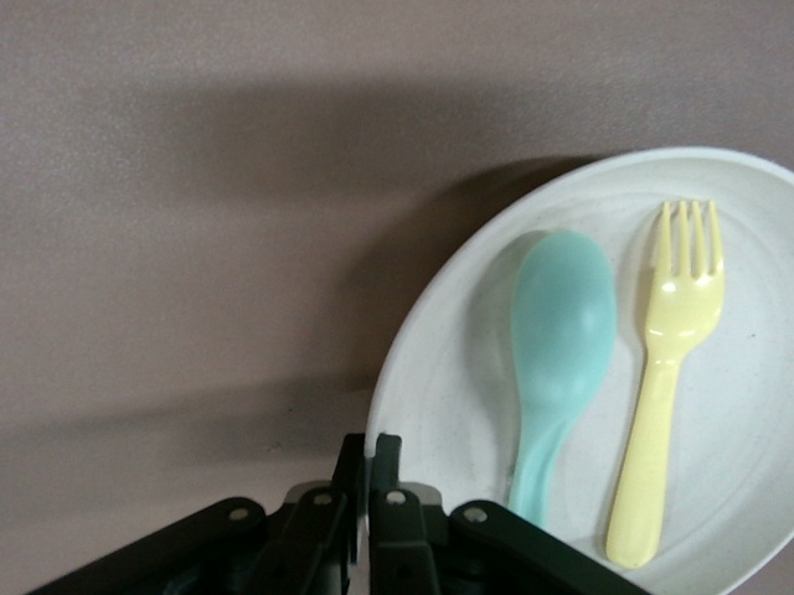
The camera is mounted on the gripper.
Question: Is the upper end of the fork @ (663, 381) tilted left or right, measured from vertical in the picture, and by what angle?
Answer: 13 deg right.

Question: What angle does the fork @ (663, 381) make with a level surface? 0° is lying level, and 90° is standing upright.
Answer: 1 deg.

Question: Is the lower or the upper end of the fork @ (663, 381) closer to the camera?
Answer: Upper.

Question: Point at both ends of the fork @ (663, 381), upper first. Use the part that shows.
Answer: (704, 200) and (621, 565)

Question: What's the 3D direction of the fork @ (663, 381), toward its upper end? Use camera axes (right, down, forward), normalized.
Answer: x=0.01, y=-0.94, z=-0.33

